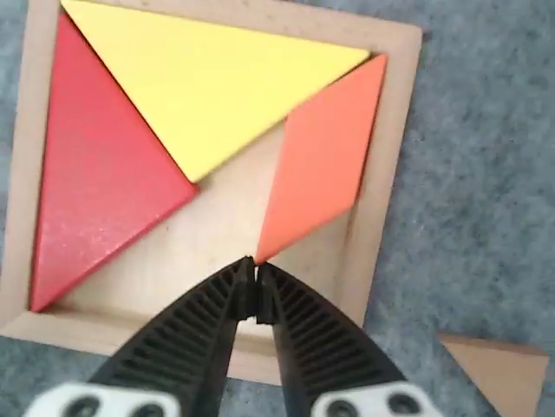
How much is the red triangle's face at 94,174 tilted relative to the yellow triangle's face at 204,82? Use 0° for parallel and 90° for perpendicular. 4 degrees
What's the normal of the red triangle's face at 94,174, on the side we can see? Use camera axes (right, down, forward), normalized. (-0.04, 0.10, -0.99)
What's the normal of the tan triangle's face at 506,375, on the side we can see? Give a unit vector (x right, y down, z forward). (-0.12, 0.10, -0.99)
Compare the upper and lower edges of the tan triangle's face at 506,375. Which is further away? Lower
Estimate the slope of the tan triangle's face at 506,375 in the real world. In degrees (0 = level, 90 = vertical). 6 degrees
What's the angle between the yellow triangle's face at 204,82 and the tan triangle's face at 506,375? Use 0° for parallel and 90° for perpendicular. 8 degrees
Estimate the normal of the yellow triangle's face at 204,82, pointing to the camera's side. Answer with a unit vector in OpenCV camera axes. (0.01, 0.05, -1.00)
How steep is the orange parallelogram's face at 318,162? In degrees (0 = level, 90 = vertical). 2 degrees
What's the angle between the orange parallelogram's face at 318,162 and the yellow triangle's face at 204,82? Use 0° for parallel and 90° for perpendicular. 2 degrees
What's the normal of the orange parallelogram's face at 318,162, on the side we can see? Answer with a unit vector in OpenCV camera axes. (0.00, 0.08, -1.00)
